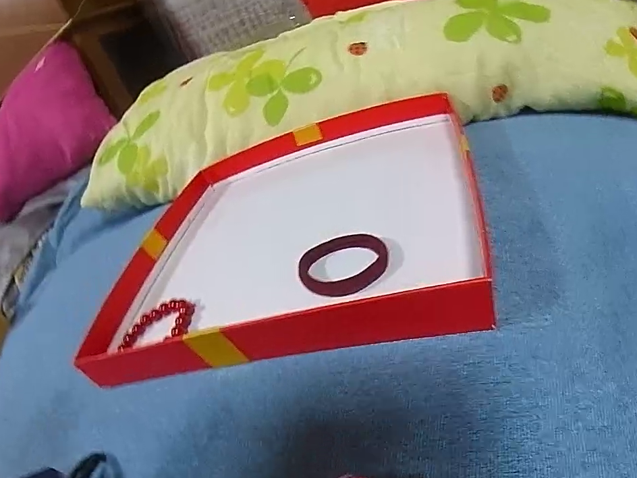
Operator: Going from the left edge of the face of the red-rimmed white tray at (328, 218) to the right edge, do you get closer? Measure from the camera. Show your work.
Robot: Normal (right, down, forward): x=-0.38, y=-0.77, z=-0.51
Result: Yes.
